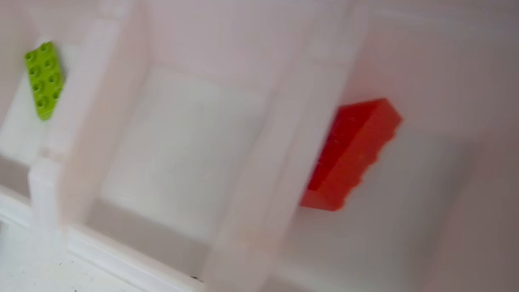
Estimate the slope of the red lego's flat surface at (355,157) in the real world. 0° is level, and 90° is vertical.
29°
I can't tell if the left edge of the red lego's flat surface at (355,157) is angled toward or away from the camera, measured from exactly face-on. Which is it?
toward
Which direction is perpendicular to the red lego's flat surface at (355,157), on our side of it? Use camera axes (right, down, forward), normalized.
(0.58, -0.02, -0.82)
